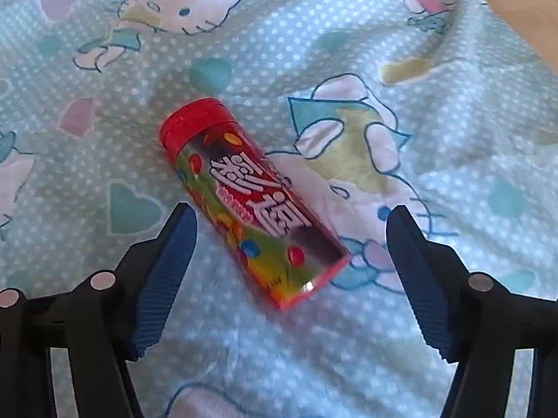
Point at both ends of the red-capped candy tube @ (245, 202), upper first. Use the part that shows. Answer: (179, 107) and (315, 293)
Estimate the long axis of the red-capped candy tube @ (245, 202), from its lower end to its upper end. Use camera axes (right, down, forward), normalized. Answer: (-0.58, -0.75, 0.30)
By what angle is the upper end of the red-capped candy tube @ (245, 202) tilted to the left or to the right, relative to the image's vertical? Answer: To the left by 36°.
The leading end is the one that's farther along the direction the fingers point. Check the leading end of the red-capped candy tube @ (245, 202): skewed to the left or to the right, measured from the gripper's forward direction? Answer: To the left.
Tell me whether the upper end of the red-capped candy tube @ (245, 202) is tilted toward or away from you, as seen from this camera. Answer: Away from me.
